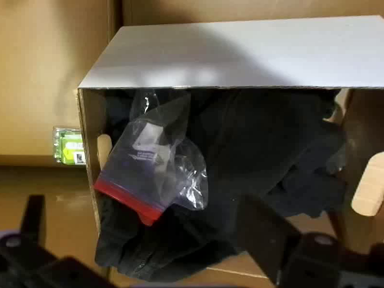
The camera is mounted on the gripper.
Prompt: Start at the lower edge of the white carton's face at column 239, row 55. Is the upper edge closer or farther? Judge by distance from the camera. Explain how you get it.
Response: Normal (right, down, forward): [0.04, -0.85, -0.53]
Result: Farther.

